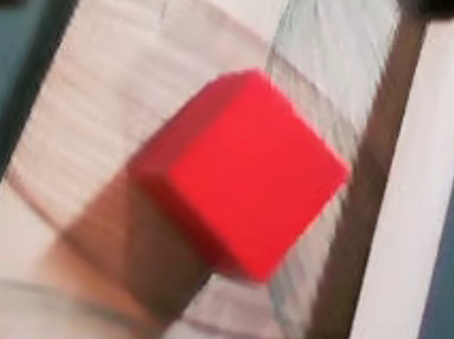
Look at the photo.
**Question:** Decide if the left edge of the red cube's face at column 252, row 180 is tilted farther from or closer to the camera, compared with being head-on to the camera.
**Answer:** closer

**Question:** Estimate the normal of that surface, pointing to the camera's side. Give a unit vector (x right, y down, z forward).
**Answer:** [0.30, 0.00, -0.95]

